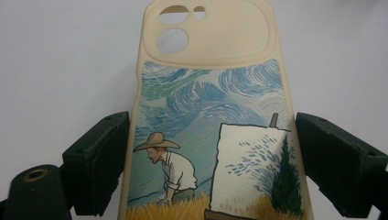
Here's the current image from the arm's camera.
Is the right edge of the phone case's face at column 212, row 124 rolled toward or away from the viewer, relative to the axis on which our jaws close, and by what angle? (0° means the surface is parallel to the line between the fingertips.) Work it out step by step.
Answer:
Normal (right, down, forward): x=-0.01, y=-0.38, z=-0.93
Line between the fingertips: x=1.00, y=0.00, z=0.00
Result: Toward by 1°.
